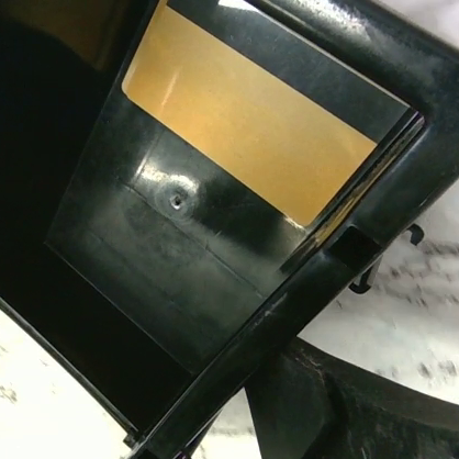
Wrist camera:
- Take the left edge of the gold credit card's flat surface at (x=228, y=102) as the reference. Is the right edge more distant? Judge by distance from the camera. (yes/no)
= No.
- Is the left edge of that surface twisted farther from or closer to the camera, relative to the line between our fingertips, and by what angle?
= 34° farther.
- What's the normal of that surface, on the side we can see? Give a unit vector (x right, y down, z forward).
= x=-0.37, y=0.31, z=-0.87
